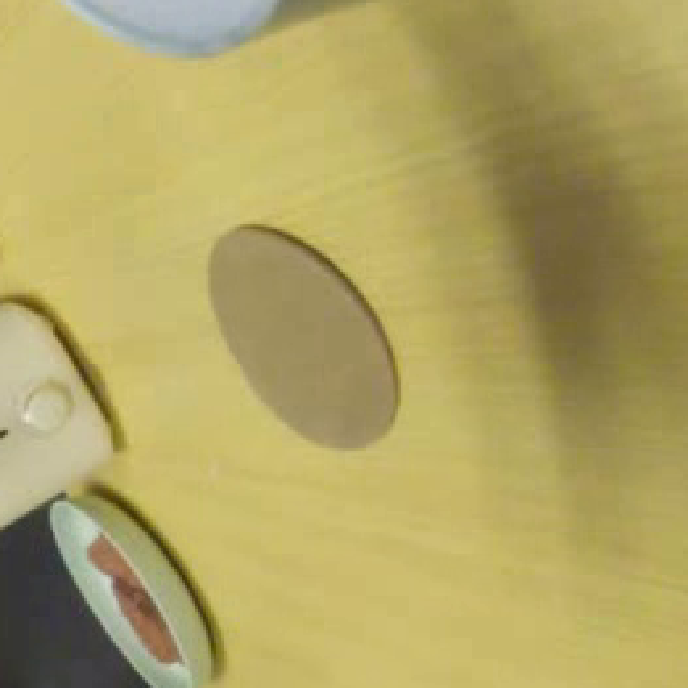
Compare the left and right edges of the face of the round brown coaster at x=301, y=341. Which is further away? Left
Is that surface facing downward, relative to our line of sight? Yes
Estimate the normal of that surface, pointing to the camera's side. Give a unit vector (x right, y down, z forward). (-0.69, 0.48, -0.55)
